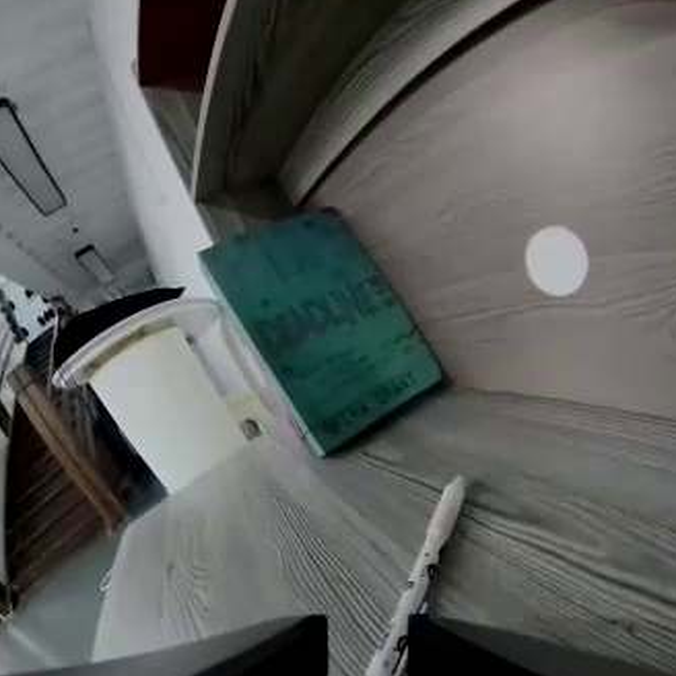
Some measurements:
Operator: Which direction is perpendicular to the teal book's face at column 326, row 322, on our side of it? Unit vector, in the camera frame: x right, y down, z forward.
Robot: [0.22, -0.41, -0.89]
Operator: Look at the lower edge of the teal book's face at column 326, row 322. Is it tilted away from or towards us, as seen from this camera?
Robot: towards us
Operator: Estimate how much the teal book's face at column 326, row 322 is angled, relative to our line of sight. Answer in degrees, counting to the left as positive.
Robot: -12
